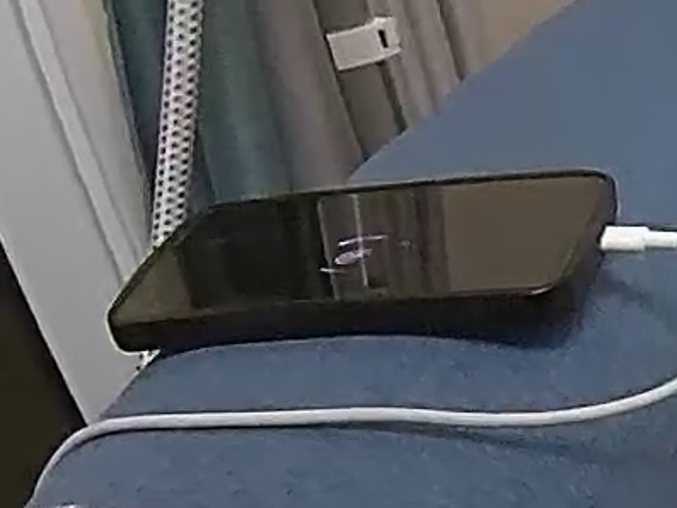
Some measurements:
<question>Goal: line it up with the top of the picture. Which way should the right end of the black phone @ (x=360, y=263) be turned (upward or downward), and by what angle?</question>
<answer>Turn it down by 5°</answer>
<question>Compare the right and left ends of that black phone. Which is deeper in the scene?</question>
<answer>Left</answer>
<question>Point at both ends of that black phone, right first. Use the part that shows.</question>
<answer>(x=618, y=244) and (x=105, y=293)</answer>
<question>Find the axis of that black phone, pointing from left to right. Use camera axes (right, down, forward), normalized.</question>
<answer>(0.92, -0.06, -0.39)</answer>
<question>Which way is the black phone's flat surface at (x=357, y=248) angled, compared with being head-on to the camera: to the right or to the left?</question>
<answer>Left</answer>
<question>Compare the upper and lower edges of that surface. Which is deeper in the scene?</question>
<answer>Upper</answer>
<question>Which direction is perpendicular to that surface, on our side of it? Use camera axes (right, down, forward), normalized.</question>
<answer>(-0.27, -0.85, -0.46)</answer>
